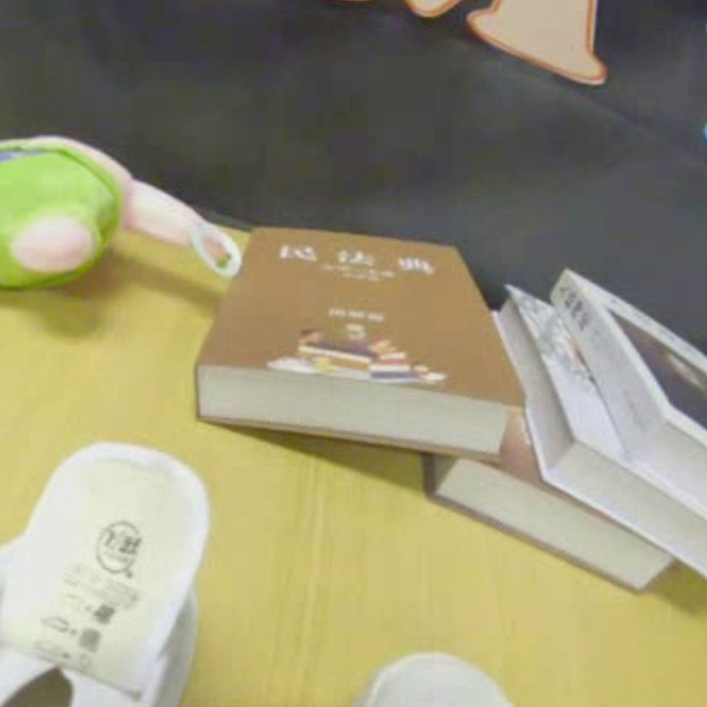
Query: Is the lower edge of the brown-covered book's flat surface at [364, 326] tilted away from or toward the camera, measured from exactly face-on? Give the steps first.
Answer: Normal (right, down, forward): [0.12, -0.88, -0.46]
Result: toward
